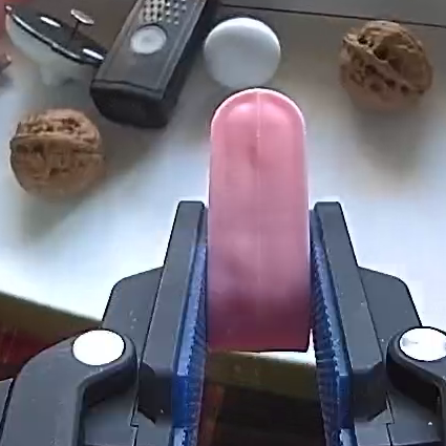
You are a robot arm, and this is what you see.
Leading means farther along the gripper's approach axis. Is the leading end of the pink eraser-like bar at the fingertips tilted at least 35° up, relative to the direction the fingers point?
yes
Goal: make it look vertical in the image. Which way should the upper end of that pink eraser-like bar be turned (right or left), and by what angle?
turn it left by 1°
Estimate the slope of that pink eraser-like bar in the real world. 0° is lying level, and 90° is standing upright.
16°
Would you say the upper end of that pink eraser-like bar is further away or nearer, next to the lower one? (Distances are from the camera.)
further away
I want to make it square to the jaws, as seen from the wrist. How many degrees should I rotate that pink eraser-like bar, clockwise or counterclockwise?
turn it counterclockwise by 1°
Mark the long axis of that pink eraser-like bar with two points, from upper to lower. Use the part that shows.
[261, 89] and [257, 350]
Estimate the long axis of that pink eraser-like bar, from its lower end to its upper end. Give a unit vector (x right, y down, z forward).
[0.04, -0.97, 0.23]
